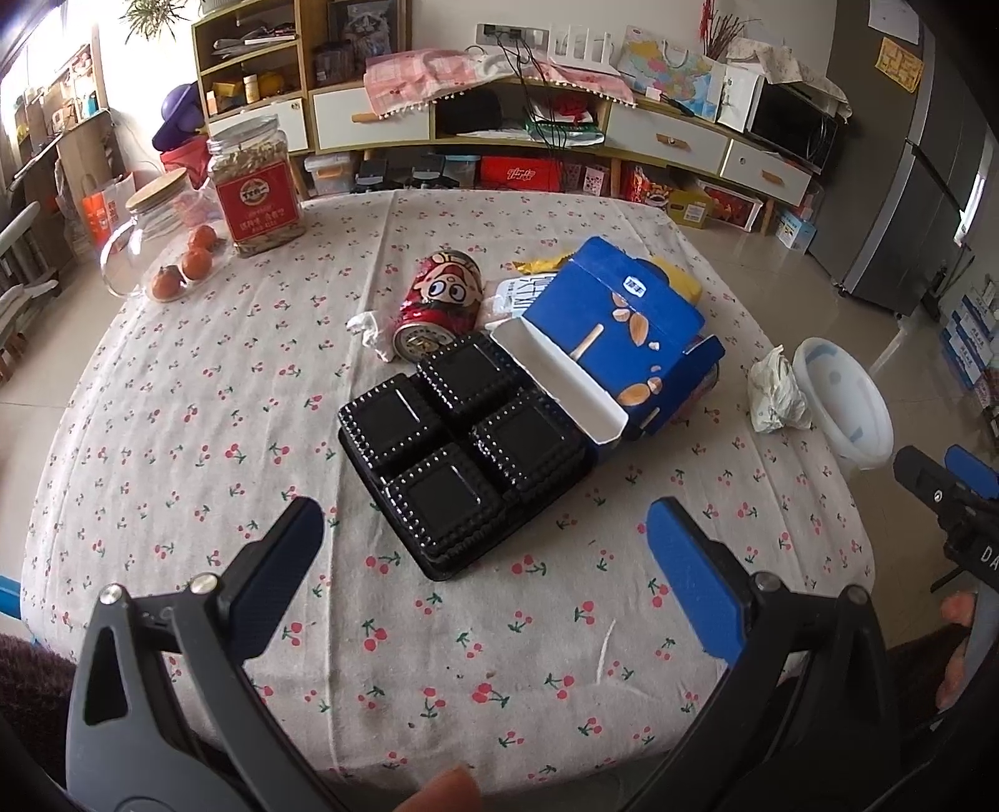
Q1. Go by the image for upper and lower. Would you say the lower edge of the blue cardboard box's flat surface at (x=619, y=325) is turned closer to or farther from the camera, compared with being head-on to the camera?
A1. closer

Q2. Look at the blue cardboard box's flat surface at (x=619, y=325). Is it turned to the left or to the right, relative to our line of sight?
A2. left

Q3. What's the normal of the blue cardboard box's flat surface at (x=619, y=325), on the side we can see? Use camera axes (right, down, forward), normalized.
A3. (-0.44, -0.07, -0.89)

